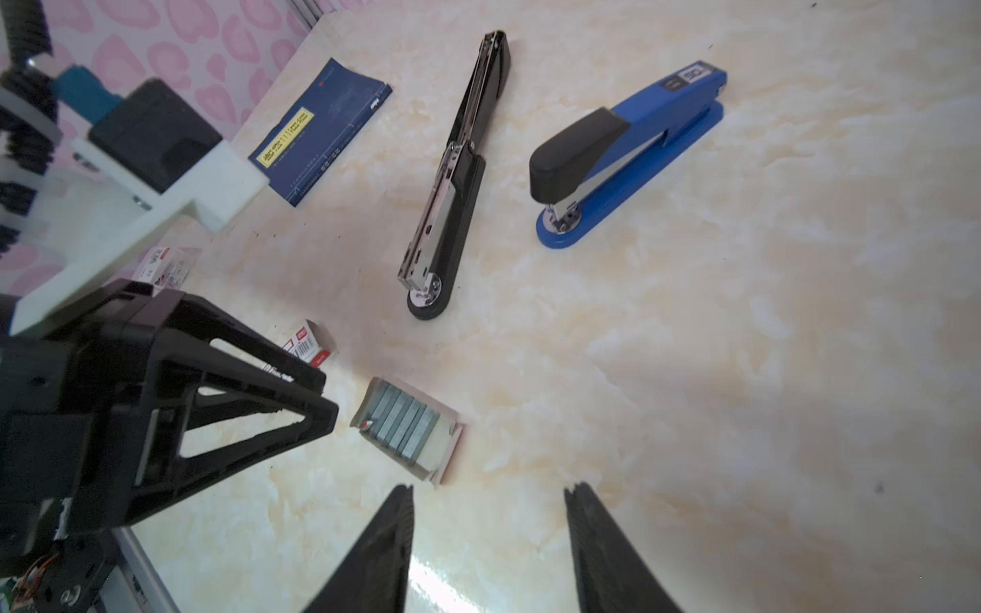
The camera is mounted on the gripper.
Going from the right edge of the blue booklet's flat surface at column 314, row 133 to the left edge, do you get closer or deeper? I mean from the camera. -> deeper
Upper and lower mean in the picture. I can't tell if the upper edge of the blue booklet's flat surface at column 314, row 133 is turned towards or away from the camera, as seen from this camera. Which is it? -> away from the camera
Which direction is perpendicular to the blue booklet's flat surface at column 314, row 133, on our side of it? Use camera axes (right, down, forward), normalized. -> [-0.29, -0.37, -0.88]
